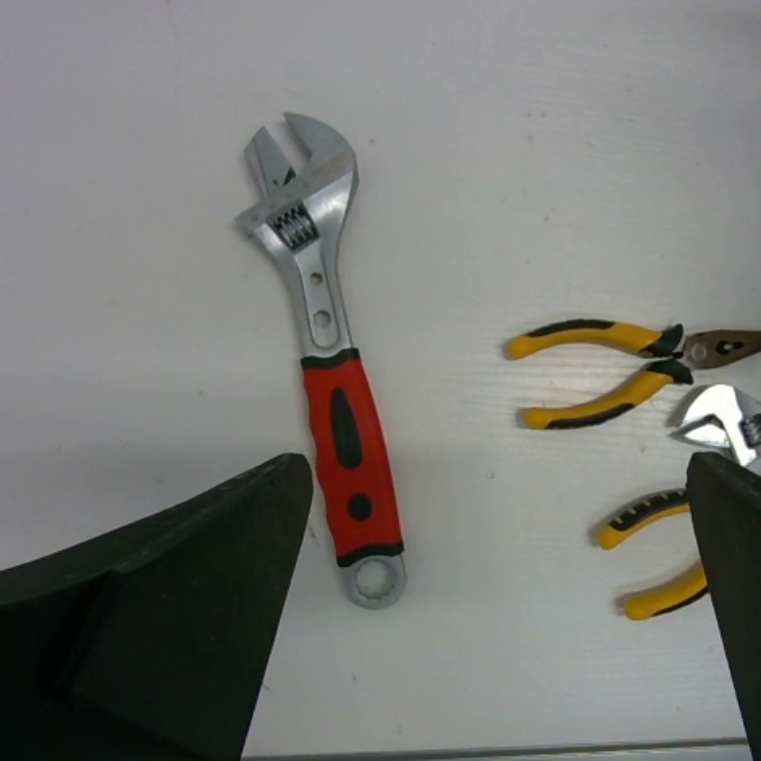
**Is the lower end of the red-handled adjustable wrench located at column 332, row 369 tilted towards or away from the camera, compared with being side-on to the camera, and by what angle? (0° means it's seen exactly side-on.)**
Towards by 7°

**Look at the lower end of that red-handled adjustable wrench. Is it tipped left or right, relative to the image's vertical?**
Right

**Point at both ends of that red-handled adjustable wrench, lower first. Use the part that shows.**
column 384, row 606 and column 278, row 114

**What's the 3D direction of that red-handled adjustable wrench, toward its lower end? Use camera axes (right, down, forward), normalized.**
x=0.21, y=0.98, z=-0.08

